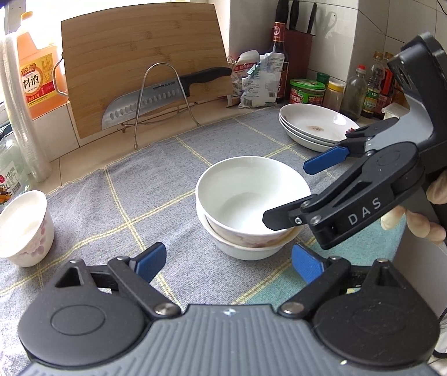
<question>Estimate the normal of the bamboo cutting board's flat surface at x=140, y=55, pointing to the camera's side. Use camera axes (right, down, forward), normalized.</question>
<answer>(0.58, 0.20, -0.79)</answer>
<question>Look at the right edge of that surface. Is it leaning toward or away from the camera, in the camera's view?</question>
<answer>away</answer>
